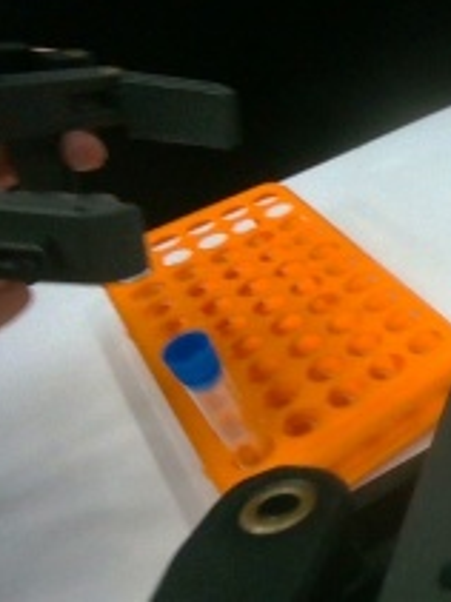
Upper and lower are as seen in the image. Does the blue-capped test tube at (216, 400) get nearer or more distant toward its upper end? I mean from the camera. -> nearer
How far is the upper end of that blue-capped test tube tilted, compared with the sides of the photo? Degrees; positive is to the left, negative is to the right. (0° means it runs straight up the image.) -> 31
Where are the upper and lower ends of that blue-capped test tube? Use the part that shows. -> (178, 336) and (253, 463)
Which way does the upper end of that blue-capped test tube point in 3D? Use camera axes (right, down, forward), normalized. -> x=-0.25, y=-0.61, z=-0.75
